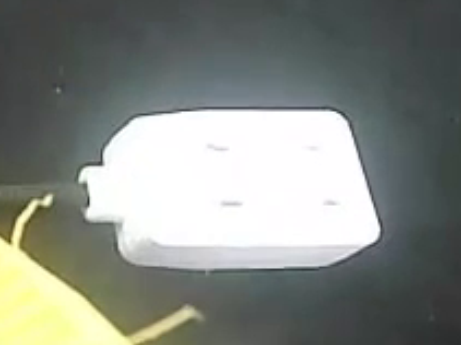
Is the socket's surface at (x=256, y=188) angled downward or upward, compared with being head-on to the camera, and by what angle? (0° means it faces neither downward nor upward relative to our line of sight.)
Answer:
up by 19°
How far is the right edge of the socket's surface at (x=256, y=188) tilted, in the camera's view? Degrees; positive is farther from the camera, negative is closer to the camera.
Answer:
26
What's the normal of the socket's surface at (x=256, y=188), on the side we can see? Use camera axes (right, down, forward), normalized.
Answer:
(0.40, -0.30, -0.87)
